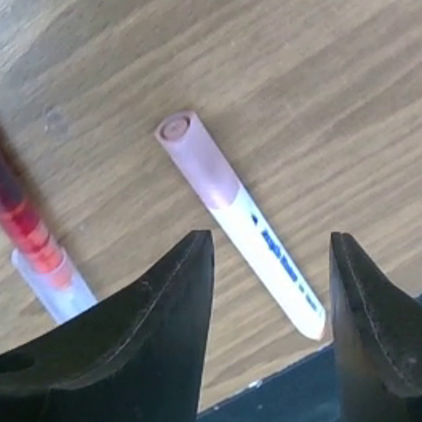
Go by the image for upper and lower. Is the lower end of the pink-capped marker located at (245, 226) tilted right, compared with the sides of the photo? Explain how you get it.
Ends: lower (321, 337); upper (170, 116)
Result: yes

